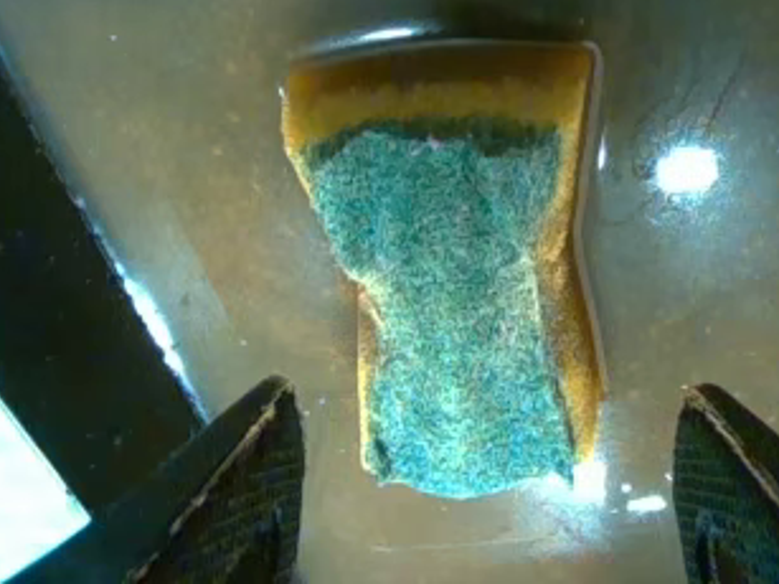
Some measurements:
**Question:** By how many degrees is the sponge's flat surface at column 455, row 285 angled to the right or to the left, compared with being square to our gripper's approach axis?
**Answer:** left by 2 degrees

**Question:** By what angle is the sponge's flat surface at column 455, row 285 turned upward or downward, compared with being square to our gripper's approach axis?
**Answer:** down by 4 degrees

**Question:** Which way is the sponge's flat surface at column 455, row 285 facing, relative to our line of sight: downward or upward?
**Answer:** down

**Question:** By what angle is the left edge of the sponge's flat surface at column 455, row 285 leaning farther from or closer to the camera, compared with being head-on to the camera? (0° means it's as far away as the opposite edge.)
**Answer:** farther by 6 degrees

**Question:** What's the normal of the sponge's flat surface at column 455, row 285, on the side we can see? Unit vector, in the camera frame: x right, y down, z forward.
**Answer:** (-0.14, 0.65, -0.75)

